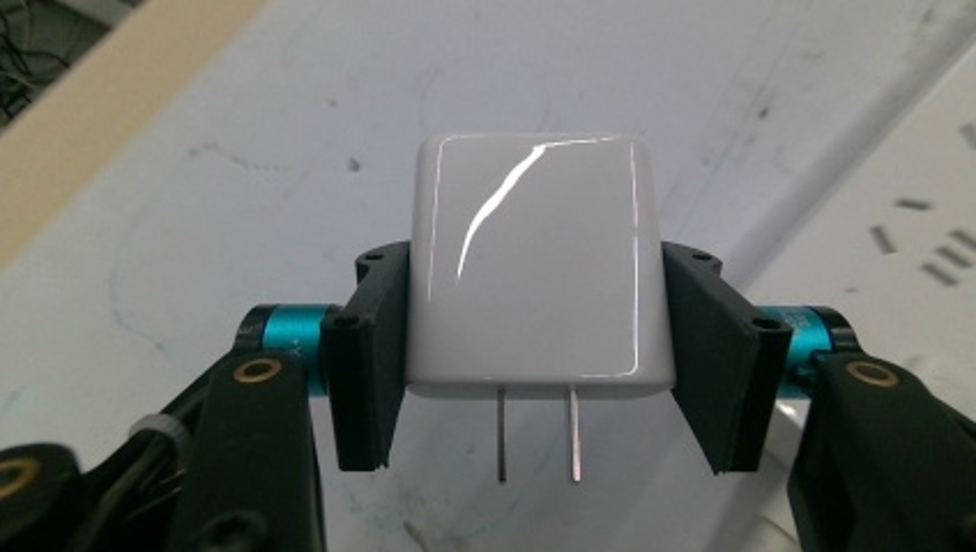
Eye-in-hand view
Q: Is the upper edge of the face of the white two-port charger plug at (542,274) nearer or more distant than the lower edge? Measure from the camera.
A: More distant.
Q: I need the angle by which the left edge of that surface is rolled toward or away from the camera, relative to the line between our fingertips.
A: 4 degrees away.
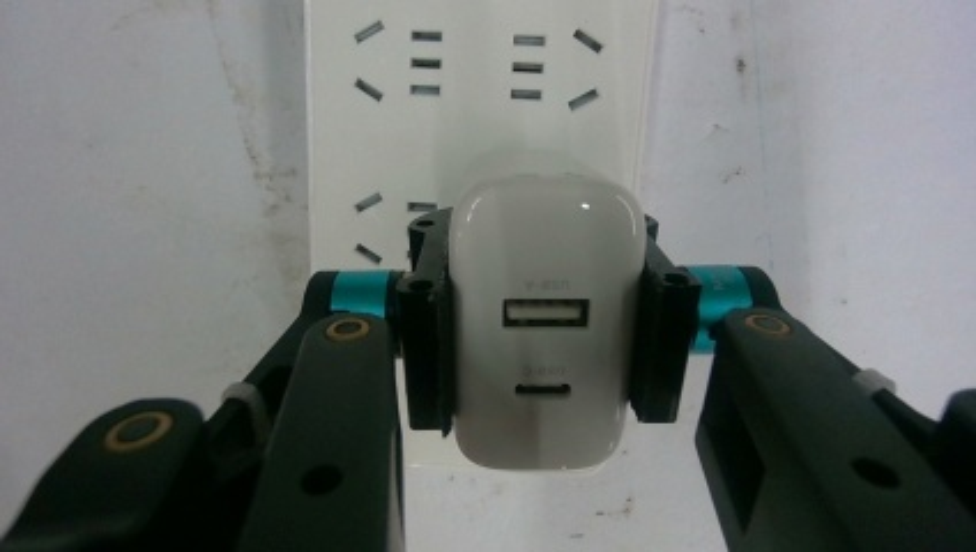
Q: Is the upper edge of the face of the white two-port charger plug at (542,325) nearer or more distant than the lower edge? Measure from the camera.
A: Nearer.
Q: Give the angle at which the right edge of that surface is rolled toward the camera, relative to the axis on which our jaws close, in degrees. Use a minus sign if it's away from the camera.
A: 1
